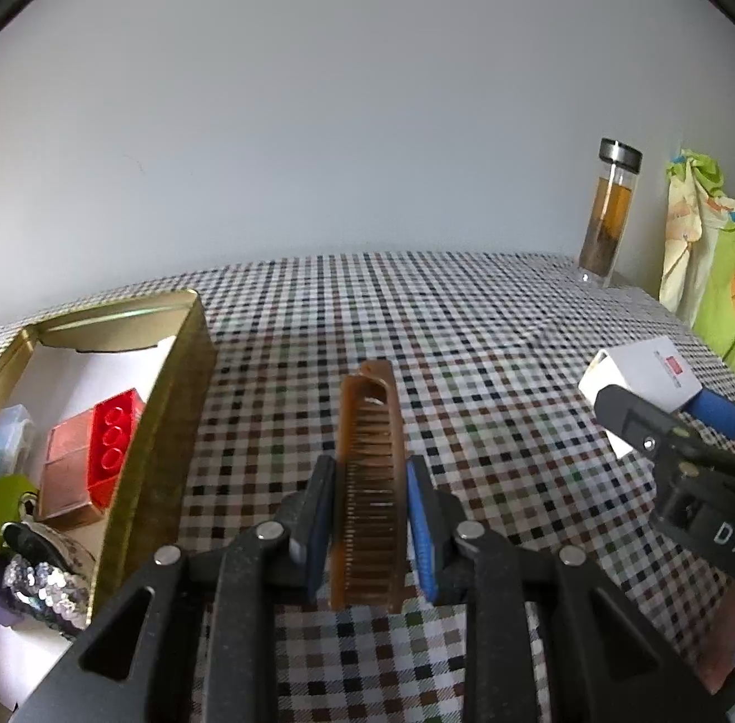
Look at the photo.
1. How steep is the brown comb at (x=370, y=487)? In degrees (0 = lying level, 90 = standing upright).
15°
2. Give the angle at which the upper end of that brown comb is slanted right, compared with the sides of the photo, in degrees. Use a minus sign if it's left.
-1
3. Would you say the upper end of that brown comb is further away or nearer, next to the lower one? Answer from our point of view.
Further away
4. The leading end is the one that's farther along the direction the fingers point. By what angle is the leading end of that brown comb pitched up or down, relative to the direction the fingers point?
Up by 41°
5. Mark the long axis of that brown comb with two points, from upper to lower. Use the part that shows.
(x=368, y=359) and (x=371, y=612)
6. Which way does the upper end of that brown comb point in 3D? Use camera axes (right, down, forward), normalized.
x=-0.01, y=-0.80, z=0.60
